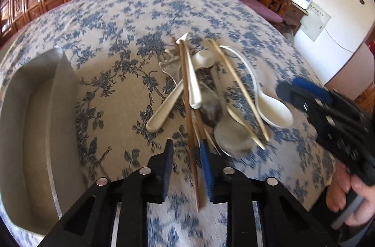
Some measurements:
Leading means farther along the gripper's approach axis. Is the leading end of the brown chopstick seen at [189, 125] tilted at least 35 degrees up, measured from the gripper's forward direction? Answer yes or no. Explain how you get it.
Ends: upper [181, 40]; lower [197, 210]
Axis, lower to upper (right, down, forward): x=-0.09, y=-0.97, z=0.24
Fingers: x=-0.01, y=-0.37, z=0.93
Result: Yes

